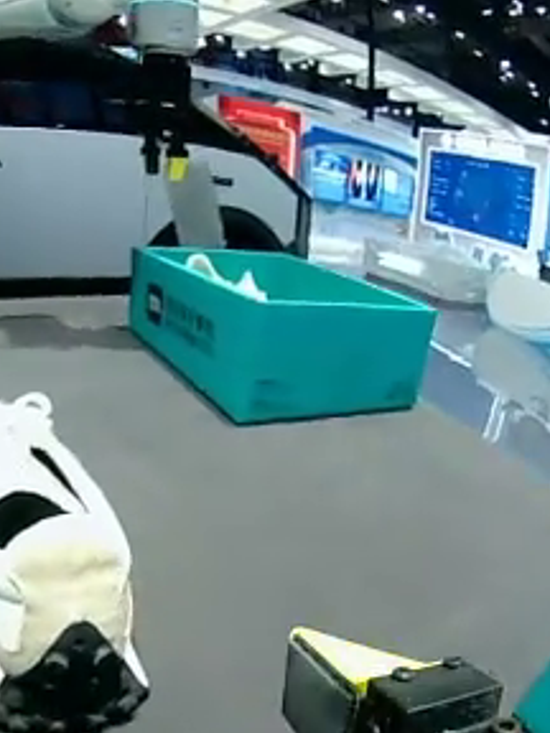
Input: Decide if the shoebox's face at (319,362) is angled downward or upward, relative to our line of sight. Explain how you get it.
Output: Normal (right, down, forward): x=0.53, y=0.37, z=-0.76
Result: Down
